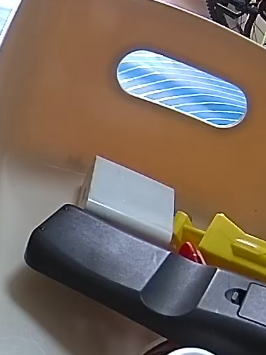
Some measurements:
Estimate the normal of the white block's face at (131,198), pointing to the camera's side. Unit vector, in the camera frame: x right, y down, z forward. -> (0.38, -0.66, -0.65)
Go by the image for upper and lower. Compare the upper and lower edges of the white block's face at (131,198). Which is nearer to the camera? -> The lower edge
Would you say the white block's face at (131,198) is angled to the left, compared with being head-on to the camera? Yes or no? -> No
